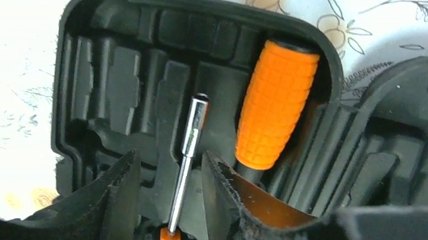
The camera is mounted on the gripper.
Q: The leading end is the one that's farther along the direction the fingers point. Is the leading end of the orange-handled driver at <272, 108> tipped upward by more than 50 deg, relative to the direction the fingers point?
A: yes
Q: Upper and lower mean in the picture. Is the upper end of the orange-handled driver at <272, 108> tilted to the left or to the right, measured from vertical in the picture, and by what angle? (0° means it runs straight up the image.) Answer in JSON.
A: {"direction": "right", "degrees": 20}
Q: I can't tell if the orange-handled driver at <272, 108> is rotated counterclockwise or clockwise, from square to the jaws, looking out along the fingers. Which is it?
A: CW
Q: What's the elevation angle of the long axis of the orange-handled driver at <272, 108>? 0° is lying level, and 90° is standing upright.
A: 1 deg
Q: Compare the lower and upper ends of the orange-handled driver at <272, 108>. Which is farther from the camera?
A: the lower end
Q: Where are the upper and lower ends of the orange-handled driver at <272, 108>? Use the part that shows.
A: <295, 45> and <250, 168>
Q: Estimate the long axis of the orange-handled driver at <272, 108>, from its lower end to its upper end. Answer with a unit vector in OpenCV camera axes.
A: [0.23, -0.87, -0.44]
